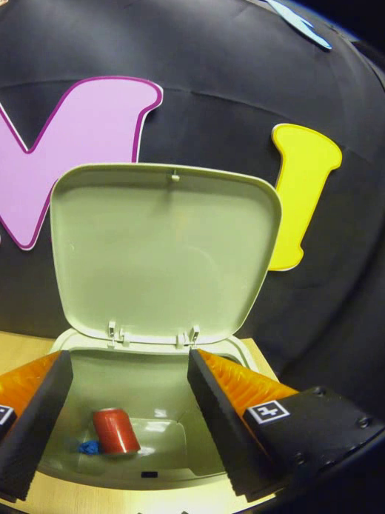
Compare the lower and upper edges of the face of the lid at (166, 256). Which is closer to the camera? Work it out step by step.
Normal (right, down, forward): (0.21, 0.39, -0.90)
Result: upper
